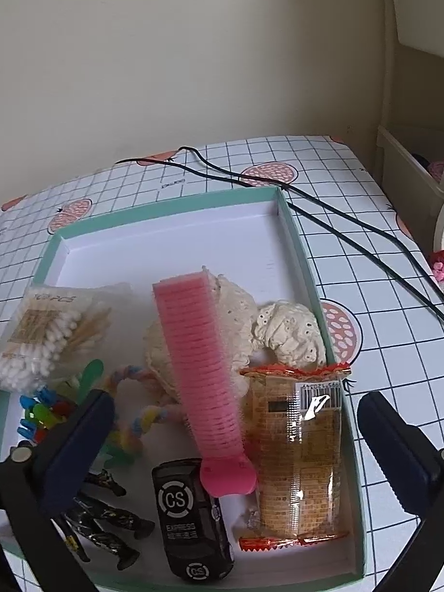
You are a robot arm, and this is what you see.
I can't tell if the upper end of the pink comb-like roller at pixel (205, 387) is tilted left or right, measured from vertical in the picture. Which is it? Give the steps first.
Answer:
Ends: upper (180, 275); lower (235, 496)
Result: left
